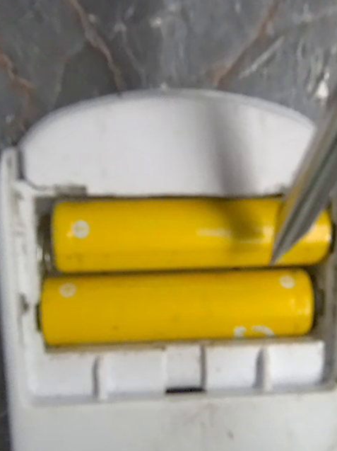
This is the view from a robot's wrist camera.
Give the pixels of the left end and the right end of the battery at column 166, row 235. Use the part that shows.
column 50, row 238 and column 281, row 233

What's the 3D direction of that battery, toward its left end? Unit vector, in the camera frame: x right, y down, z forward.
(-1.00, 0.02, -0.08)

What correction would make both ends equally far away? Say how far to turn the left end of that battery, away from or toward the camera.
turn it 5° away from the camera

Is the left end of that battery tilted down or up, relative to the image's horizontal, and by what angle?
1° down

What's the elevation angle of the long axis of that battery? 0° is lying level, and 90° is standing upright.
1°

